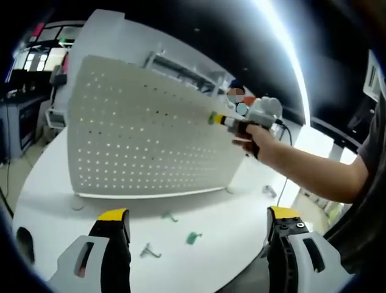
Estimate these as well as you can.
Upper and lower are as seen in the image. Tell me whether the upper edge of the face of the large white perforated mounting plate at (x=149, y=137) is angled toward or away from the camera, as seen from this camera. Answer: toward the camera
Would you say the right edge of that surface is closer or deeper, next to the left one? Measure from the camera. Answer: deeper
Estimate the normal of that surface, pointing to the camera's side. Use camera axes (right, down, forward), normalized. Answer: (0.53, 0.42, -0.73)
